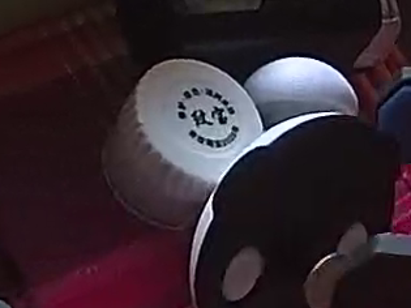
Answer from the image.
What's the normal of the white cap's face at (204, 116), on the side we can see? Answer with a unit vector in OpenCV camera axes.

[0.40, -0.53, -0.75]

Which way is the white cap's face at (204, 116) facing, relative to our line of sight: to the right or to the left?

right

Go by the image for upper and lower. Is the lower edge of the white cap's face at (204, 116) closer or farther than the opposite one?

closer

